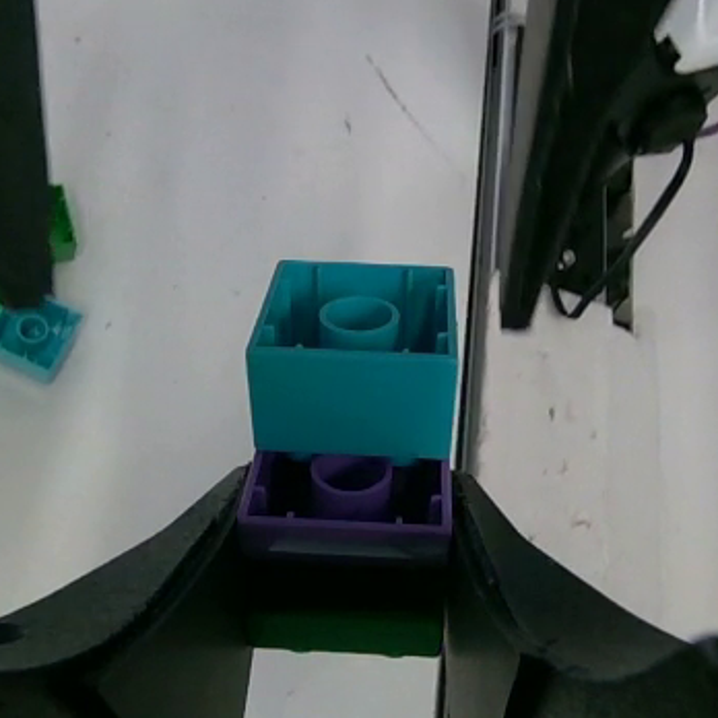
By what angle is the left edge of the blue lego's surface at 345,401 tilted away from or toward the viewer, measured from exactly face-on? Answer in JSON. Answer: {"direction": "away", "degrees": 6}
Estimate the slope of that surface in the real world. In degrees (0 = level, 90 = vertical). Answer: 57 degrees
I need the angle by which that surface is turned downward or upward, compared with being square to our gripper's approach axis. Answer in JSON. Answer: {"direction": "up", "degrees": 17}
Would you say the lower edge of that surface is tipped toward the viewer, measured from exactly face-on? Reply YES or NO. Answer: NO
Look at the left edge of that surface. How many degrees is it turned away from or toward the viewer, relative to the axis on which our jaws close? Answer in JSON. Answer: {"direction": "away", "degrees": 2}
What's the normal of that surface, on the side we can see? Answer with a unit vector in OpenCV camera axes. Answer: (-0.07, 0.51, -0.85)
